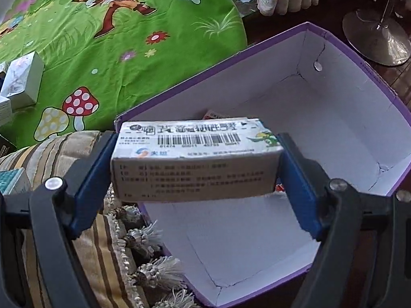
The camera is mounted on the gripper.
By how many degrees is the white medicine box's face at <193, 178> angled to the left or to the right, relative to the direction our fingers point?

7 degrees right

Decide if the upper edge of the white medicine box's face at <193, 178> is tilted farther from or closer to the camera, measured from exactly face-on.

closer

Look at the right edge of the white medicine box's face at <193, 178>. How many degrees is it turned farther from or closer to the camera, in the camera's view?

8 degrees farther

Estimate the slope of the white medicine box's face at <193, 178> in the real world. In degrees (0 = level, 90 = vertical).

52 degrees

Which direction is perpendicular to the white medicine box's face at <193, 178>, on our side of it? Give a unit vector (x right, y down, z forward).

x=0.15, y=0.48, z=-0.86

